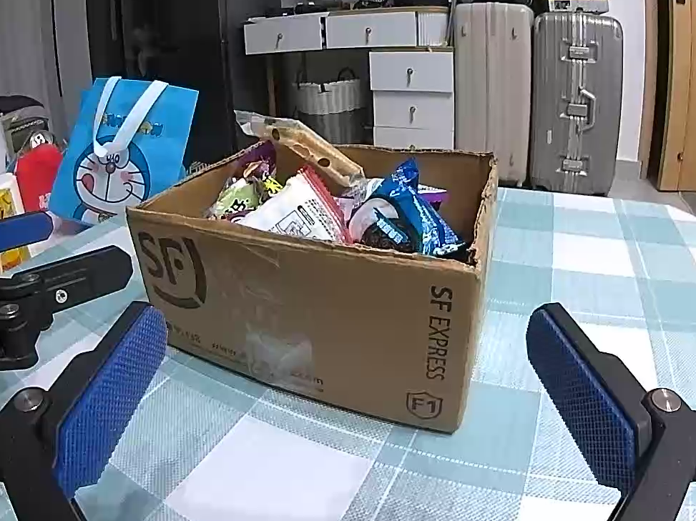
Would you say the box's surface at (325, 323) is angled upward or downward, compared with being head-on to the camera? Downward.
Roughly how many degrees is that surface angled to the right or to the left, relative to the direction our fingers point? To the left by 24°.
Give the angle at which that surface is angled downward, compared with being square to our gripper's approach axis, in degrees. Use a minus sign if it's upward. 7
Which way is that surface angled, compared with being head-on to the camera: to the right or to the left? To the left.
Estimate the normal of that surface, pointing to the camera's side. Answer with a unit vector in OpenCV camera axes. (-0.41, 0.47, -0.78)
